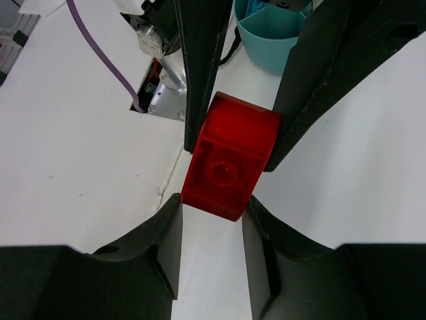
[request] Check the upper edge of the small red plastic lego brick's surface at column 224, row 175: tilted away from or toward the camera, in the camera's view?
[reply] Toward
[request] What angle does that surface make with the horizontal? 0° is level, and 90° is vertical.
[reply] 43 deg
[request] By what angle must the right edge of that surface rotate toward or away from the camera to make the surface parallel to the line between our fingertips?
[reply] Turn it 11 deg away from the camera
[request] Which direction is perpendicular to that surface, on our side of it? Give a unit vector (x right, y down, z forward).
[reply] [-0.20, 0.42, -0.88]
